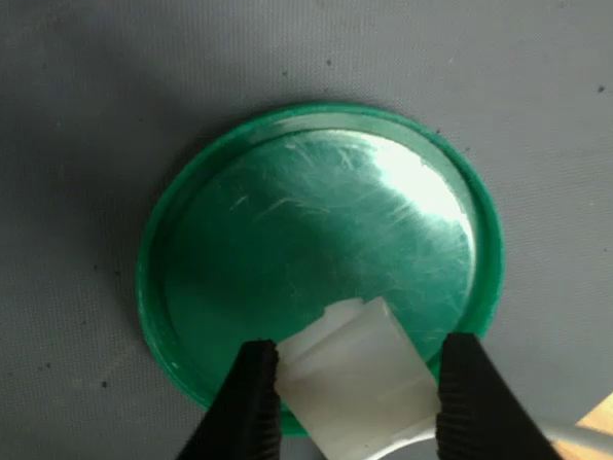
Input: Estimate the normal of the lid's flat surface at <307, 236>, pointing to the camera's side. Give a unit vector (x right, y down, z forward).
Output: x=0.09, y=0.36, z=-0.93
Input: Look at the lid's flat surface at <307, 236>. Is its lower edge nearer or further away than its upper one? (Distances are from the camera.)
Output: further away
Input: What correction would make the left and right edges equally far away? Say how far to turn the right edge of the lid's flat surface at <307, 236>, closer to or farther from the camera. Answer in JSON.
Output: {"turn": "closer", "degrees": 5}
